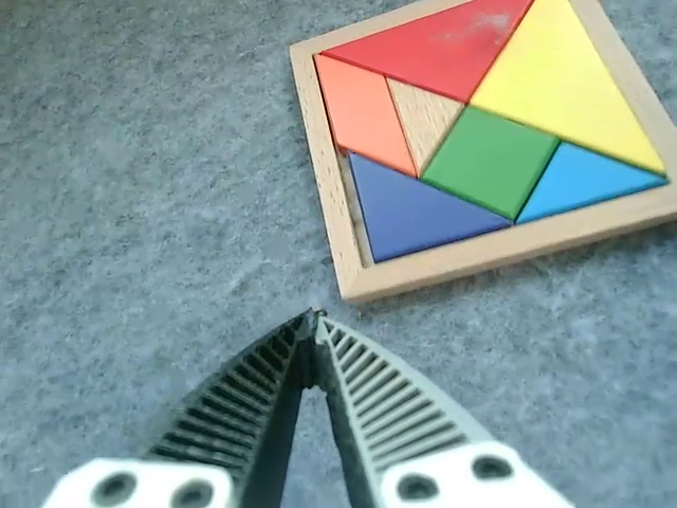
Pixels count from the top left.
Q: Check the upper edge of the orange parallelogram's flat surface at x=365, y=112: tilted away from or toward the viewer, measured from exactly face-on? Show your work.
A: Normal (right, down, forward): x=-0.21, y=-0.37, z=-0.91
Result: away from the viewer
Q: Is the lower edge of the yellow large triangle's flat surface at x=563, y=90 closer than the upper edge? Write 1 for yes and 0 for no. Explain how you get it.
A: Normal (right, down, forward): x=-0.22, y=-0.36, z=-0.90
Result: 1
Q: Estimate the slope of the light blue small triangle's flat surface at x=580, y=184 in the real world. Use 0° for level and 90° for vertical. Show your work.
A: Normal (right, down, forward): x=-0.24, y=-0.35, z=-0.91
Up: x=-0.23, y=-0.36, z=-0.90
Result: 1°
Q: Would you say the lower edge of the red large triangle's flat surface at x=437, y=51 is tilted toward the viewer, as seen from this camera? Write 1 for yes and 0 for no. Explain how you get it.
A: Normal (right, down, forward): x=-0.24, y=-0.37, z=-0.90
Result: 1
